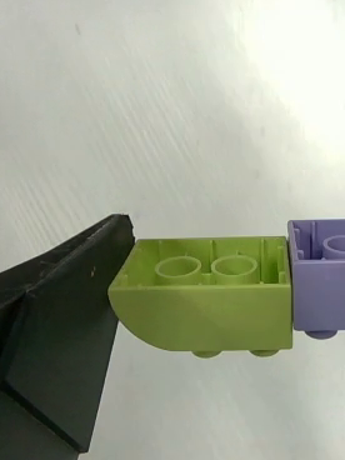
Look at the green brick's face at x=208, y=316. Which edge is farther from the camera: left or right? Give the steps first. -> Normal (right, down, forward): (-0.19, 0.48, -0.86)
Result: The left edge.
